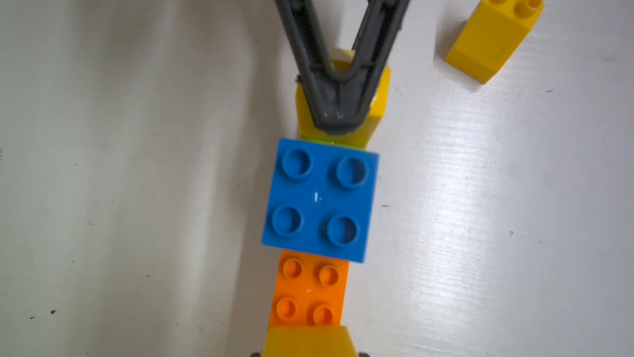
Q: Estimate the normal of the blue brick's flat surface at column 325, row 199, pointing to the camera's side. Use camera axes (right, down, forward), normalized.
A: [-0.04, -0.17, -0.99]
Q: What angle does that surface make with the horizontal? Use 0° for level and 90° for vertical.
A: 2 degrees
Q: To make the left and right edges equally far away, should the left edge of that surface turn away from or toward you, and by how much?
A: 0 degrees
